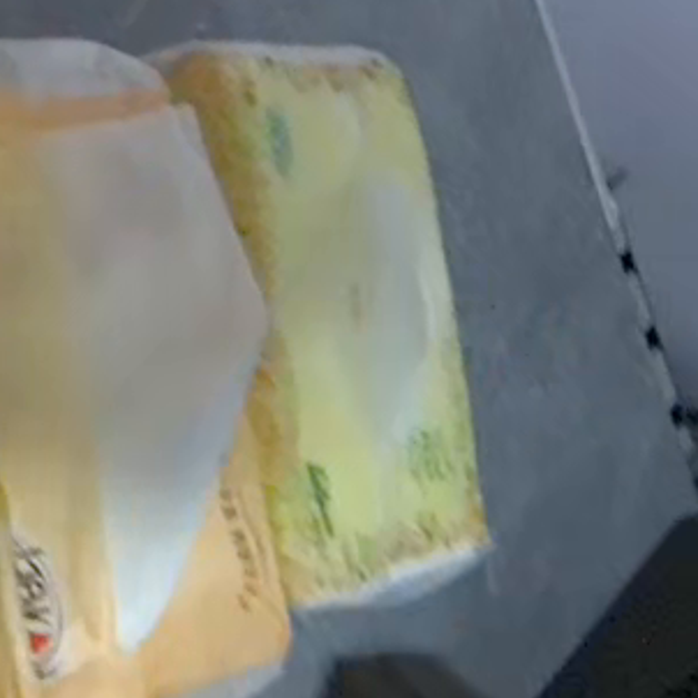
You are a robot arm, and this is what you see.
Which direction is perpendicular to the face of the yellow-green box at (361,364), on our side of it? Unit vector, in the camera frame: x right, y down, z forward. (0.88, 0.01, -0.47)
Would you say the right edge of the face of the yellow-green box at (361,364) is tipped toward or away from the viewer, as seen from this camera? away
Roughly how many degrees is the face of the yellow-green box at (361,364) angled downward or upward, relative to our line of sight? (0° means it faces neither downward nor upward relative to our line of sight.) 2 degrees down
